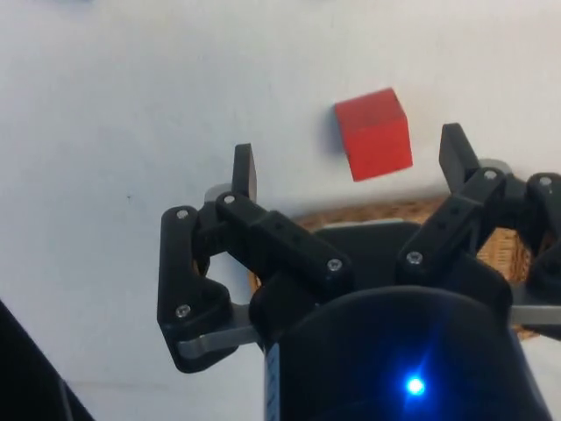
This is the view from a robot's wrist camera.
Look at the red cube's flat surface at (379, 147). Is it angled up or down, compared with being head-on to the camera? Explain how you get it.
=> Normal (right, down, forward): x=0.07, y=0.59, z=-0.80
Result: down
